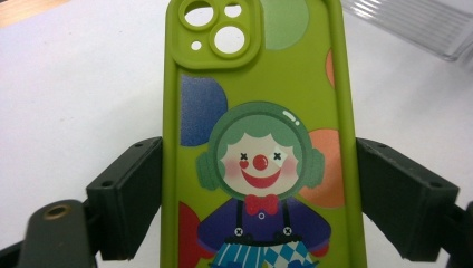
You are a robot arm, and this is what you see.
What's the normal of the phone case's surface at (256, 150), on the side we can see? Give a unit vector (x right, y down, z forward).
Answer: (0.01, -0.13, -0.99)
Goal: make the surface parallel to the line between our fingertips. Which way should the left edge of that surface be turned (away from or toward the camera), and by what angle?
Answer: 0 degrees.
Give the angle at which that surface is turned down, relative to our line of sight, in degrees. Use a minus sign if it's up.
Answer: -3
